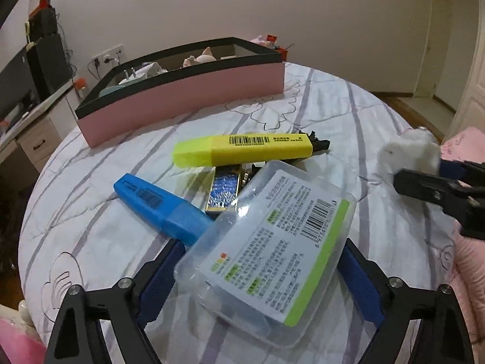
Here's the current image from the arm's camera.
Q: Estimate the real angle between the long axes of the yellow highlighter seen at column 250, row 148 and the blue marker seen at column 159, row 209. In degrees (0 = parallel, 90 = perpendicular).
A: 38 degrees
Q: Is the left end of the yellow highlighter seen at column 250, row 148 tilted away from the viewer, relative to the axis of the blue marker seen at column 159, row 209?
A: nope
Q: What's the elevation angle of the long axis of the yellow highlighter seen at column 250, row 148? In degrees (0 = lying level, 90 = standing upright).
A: 3 degrees
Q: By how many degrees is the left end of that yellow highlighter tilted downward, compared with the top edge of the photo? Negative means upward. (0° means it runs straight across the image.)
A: 4
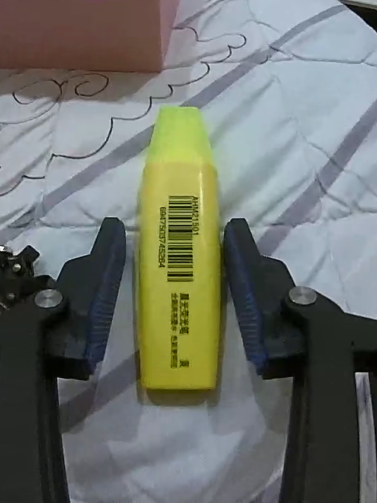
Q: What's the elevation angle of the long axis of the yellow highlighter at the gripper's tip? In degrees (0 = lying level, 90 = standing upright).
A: 9 degrees
